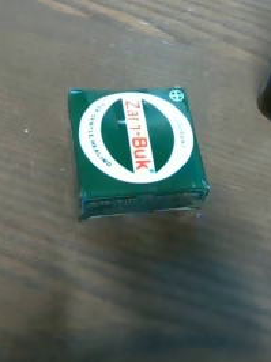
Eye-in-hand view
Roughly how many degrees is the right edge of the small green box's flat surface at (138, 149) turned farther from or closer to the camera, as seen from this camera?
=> 8° farther
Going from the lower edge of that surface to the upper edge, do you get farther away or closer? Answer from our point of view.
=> farther away
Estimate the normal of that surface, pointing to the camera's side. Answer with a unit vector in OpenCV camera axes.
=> [0.11, -0.48, -0.87]
